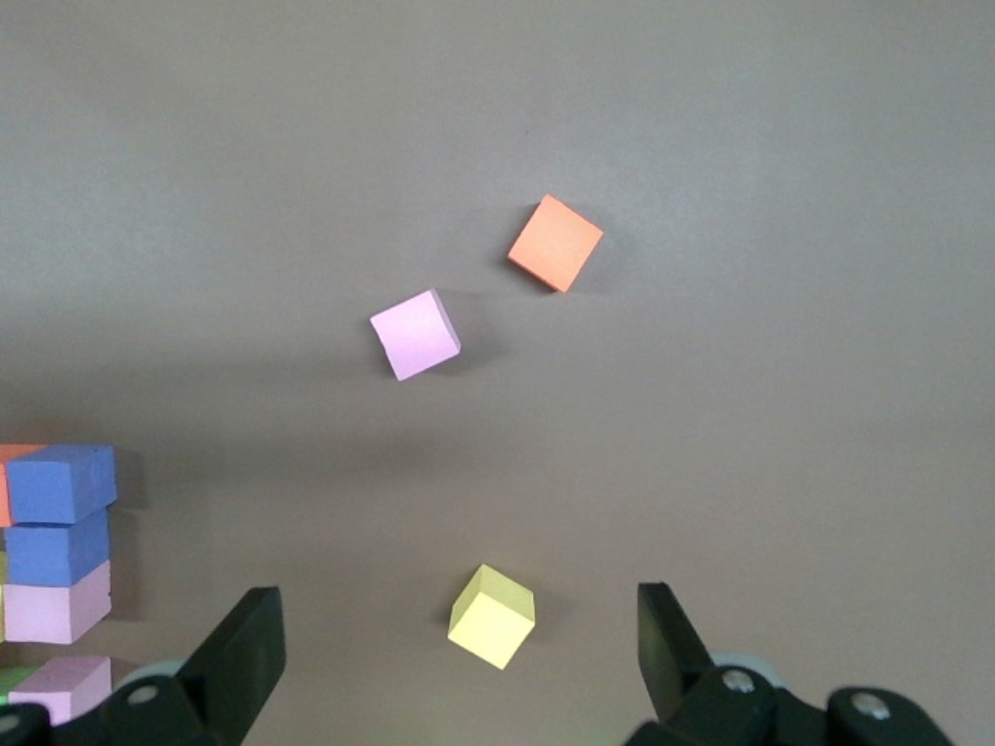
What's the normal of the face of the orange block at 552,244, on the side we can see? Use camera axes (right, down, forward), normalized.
(-0.01, 0.17, -0.99)
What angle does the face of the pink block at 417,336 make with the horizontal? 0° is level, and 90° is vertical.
1°.
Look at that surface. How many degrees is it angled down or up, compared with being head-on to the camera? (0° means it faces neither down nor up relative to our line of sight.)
7° down.
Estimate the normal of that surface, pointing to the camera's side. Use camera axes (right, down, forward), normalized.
(-0.01, 0.18, -0.98)
